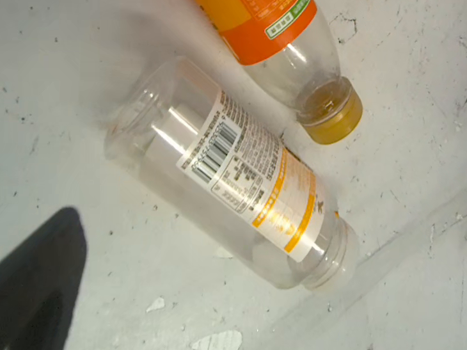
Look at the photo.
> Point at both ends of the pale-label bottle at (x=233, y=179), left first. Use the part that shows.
(x=132, y=88) and (x=344, y=279)
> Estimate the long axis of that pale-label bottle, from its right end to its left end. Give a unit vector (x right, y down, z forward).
x=-0.72, y=-0.58, z=-0.38
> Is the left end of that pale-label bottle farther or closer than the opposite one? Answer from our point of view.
closer
